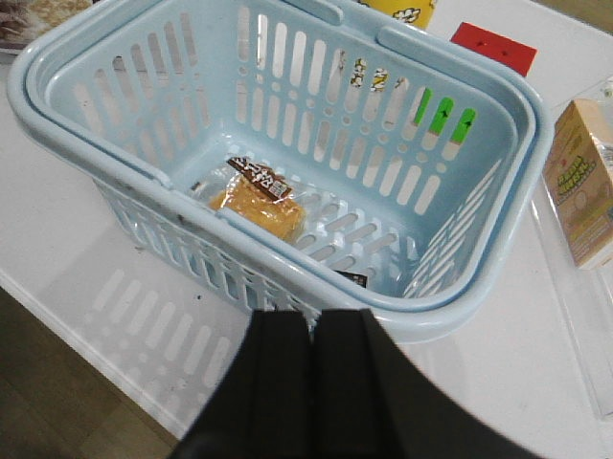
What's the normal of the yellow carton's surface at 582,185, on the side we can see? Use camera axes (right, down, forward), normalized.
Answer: x=-0.99, y=-0.05, z=-0.10
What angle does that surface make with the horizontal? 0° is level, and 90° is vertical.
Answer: 89°.
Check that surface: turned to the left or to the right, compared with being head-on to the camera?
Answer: To the left.
